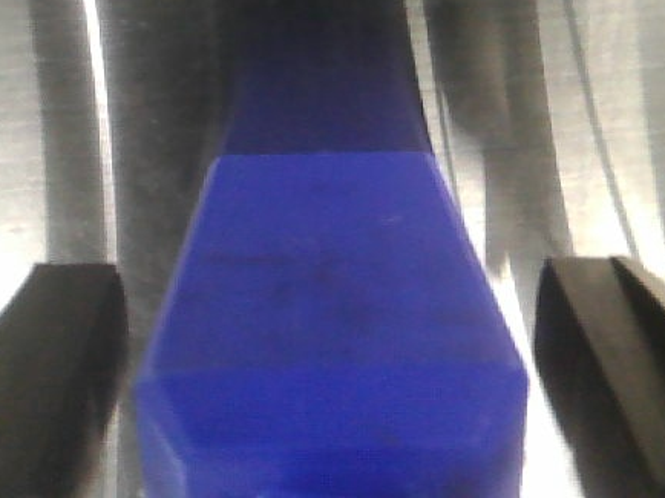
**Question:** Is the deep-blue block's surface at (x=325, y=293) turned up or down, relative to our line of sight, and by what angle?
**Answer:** Up by 58 degrees

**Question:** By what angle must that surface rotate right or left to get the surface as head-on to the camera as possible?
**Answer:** Turn it right by 2 degrees

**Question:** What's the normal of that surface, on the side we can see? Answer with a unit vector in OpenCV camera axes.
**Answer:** [-0.01, -0.88, -0.48]

